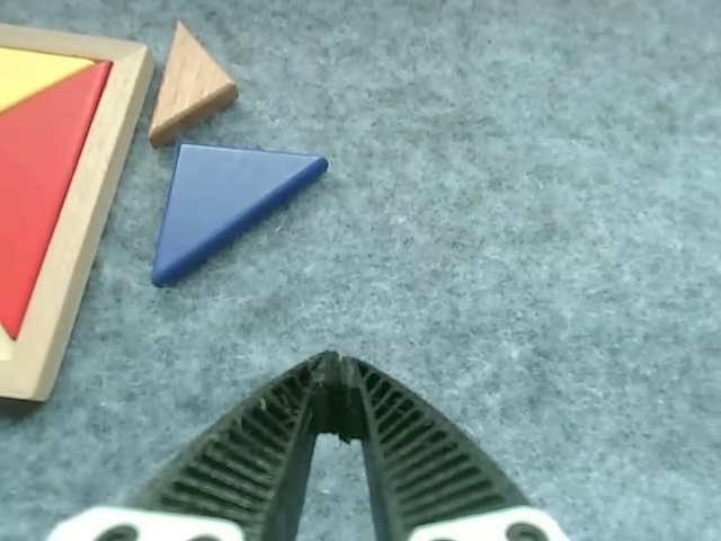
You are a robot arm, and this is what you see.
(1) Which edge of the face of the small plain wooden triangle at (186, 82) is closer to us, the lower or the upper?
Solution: lower
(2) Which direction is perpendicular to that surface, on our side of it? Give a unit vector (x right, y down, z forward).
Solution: [0.02, -0.31, -0.95]
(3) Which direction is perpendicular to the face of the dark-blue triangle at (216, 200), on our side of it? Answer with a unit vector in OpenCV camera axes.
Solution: [0.03, -0.31, -0.95]
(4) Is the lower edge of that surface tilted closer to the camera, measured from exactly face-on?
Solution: yep
